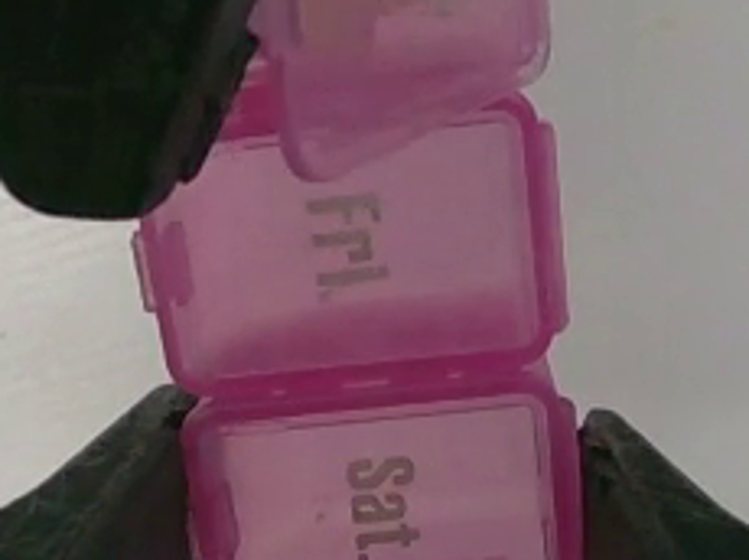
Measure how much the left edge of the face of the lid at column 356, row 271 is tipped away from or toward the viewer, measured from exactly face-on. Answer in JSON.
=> {"direction": "away", "degrees": 3}
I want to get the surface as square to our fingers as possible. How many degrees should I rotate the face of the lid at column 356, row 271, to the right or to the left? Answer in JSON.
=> {"turn": "right", "degrees": 1}
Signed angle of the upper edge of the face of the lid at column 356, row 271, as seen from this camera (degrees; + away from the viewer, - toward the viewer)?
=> -18
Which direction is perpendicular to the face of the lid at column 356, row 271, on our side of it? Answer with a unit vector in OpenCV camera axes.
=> (-0.04, 0.31, -0.95)
